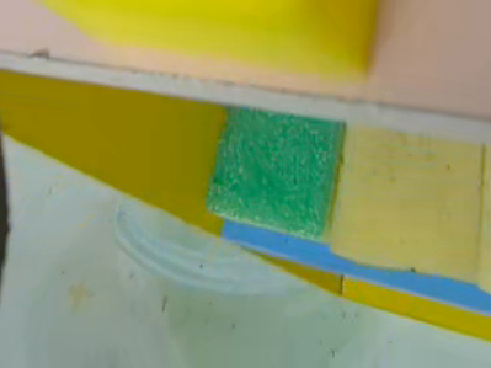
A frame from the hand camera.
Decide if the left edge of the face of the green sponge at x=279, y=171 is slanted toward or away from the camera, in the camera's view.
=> Away
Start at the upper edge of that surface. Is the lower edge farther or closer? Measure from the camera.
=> Closer
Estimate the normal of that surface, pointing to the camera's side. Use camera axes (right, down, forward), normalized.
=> (-0.54, -0.22, -0.81)
